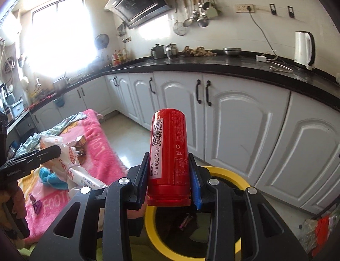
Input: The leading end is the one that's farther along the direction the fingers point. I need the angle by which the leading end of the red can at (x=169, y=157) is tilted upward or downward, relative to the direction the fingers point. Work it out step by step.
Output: Ends: upper (x=169, y=108); lower (x=169, y=206)
Axis, lower to upper (right, down, forward): [-0.01, -0.85, 0.52]
Fingers: [-0.01, -0.30, 0.96]
Result: Upward by 41°.
